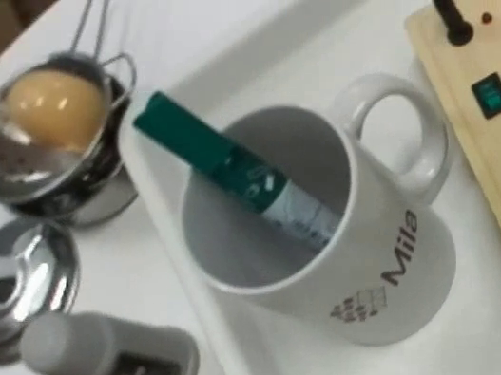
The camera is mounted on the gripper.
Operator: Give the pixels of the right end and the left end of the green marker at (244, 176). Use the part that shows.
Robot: (332, 237) and (143, 106)
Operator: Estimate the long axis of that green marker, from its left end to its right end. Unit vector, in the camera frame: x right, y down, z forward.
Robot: x=0.80, y=0.59, z=0.09
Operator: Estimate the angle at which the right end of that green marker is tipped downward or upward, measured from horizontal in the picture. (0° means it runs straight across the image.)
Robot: down by 35°
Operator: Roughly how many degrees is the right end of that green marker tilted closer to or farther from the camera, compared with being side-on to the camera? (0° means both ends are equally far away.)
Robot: farther by 5°
